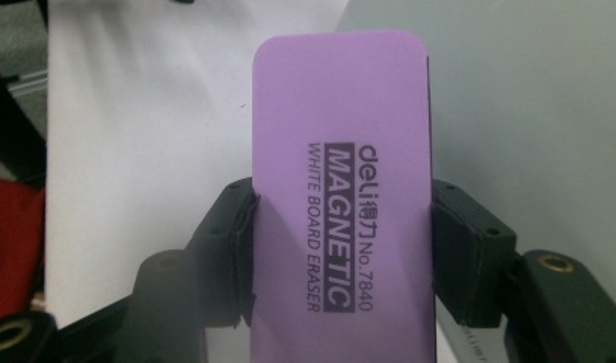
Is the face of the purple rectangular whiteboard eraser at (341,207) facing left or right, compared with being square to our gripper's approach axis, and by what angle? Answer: 7° left
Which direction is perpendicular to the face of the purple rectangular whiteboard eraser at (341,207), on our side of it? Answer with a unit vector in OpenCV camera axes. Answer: [-0.11, -0.05, -0.99]
